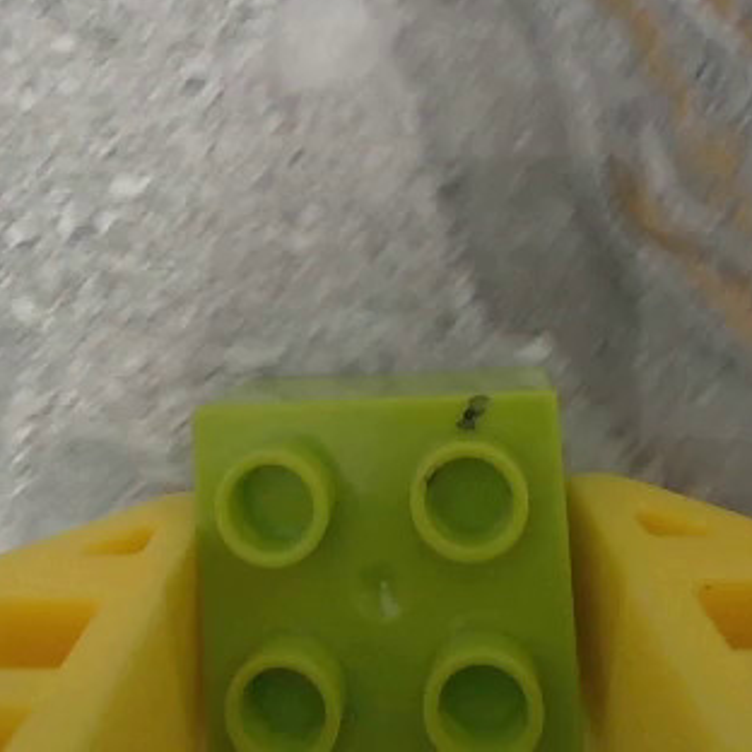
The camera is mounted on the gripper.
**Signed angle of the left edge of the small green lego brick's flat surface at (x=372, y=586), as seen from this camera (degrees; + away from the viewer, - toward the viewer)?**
6

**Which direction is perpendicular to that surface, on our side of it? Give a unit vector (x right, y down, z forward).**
[-0.09, -0.01, -1.00]

